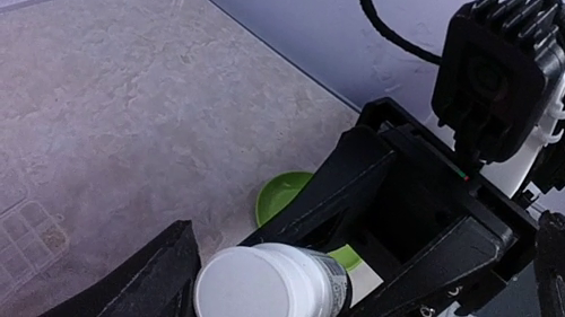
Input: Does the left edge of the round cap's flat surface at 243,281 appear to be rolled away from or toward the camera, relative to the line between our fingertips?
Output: Away from the camera
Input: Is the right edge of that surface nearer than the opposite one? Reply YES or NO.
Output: YES
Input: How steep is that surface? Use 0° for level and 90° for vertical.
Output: 51°
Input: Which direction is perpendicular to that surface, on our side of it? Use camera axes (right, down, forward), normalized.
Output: [-0.36, -0.18, -0.92]
